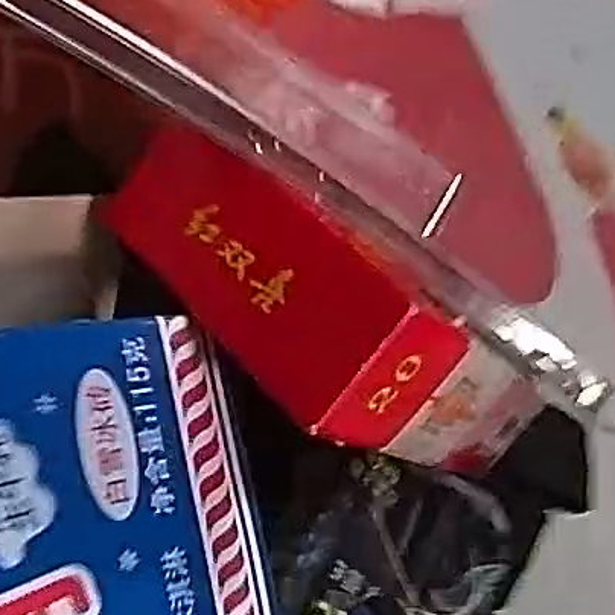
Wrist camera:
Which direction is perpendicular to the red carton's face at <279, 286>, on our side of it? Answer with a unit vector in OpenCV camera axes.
x=-0.32, y=-0.14, z=-0.94
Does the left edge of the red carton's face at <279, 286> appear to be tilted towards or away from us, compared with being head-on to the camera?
Away
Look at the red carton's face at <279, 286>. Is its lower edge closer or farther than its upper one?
Closer
